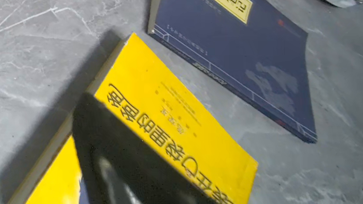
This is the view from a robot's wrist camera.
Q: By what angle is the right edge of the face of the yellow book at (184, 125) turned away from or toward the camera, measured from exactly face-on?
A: away by 49°
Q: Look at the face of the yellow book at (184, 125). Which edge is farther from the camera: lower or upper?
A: upper
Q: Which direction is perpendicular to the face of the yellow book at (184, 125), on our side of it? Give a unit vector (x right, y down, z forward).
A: x=0.75, y=-0.15, z=-0.65
